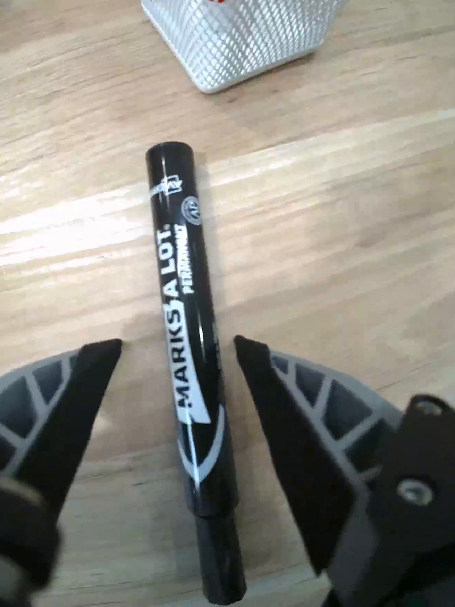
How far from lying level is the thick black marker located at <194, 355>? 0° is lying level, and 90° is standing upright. 1 degree
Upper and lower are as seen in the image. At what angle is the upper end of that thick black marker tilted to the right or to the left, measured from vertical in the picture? 7 degrees left
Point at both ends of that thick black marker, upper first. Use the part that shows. <167, 142> and <224, 604>
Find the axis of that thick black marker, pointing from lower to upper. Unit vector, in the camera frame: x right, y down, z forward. x=-0.14, y=-0.99, z=0.06
